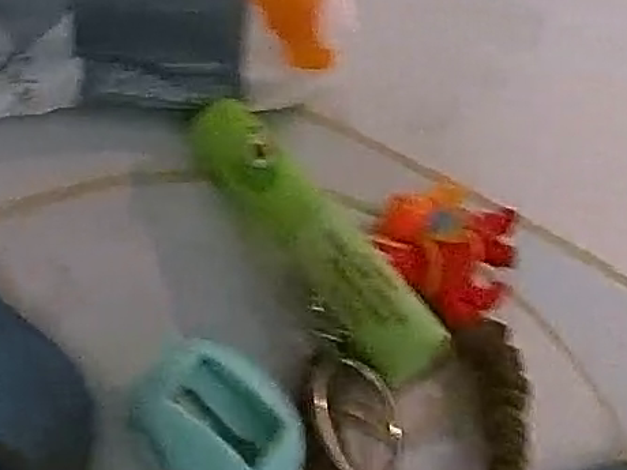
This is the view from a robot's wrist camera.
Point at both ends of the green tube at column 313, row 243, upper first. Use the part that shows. column 197, row 111 and column 421, row 379
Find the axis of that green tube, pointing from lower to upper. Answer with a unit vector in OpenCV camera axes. x=-0.62, y=-0.69, z=0.37
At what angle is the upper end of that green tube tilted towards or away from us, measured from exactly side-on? away by 22°
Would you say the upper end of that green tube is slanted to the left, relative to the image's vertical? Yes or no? yes
